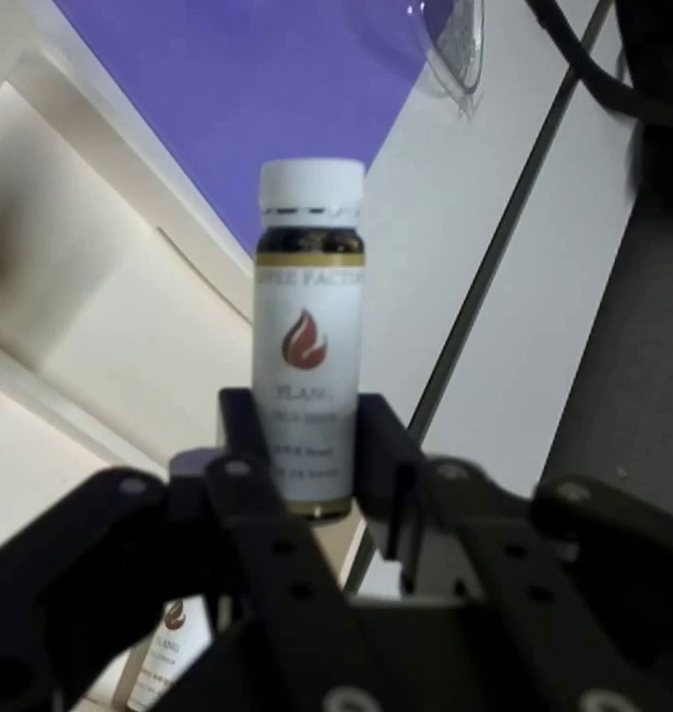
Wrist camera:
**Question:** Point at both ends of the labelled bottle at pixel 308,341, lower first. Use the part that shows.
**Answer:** 313,521 and 303,158

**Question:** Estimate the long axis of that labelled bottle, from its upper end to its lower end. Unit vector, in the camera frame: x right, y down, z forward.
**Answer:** [0.02, 1.00, 0.09]

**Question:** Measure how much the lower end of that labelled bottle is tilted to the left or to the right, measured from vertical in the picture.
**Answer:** 1 degree to the right.

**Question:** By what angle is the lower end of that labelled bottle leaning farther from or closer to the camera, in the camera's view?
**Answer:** 4 degrees farther from the camera.

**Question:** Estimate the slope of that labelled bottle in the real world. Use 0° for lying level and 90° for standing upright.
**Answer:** 1 degree.

